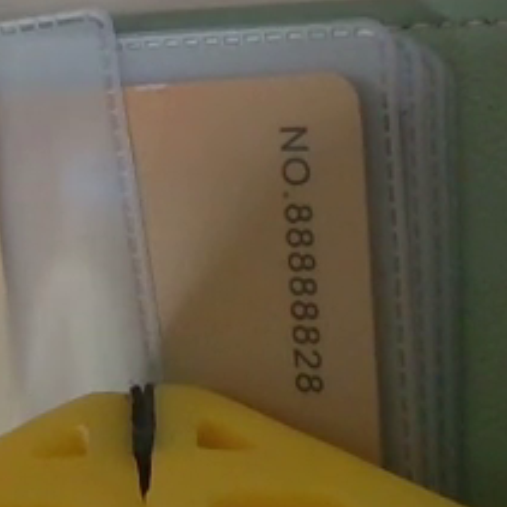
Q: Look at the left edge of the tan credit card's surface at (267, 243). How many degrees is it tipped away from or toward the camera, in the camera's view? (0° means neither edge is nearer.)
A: 15 degrees away
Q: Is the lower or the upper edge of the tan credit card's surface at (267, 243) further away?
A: lower
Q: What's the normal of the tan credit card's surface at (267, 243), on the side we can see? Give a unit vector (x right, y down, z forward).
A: [-0.27, 0.21, -0.94]
